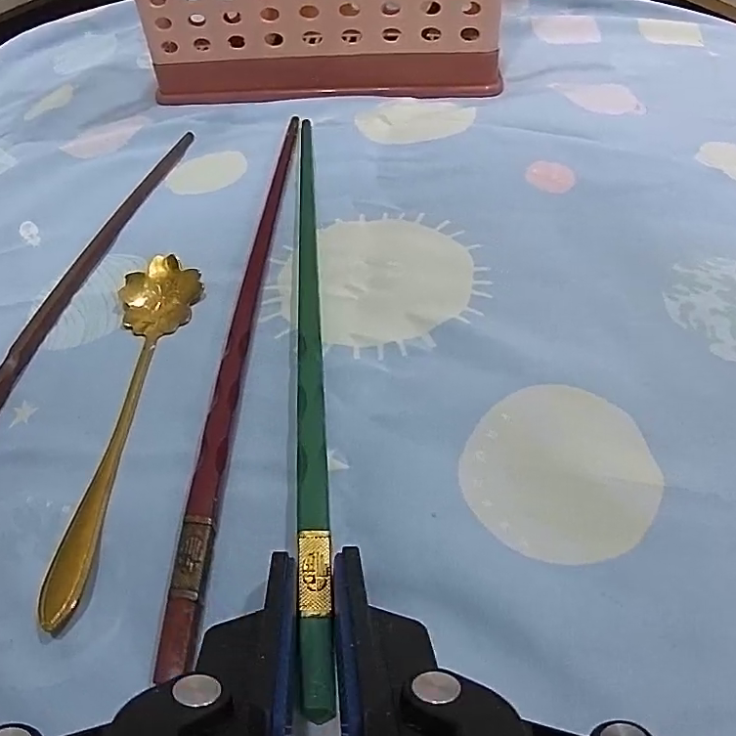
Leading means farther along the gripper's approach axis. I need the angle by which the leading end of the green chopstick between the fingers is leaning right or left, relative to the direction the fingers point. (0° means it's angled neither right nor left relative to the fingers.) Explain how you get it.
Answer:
Ends: upper (305,120); lower (318,723)
Axis, lower to upper (right, down, forward): x=-0.08, y=-0.72, z=0.69
Fingers: x=-0.08, y=-0.17, z=0.98
Result: Left by 2°.
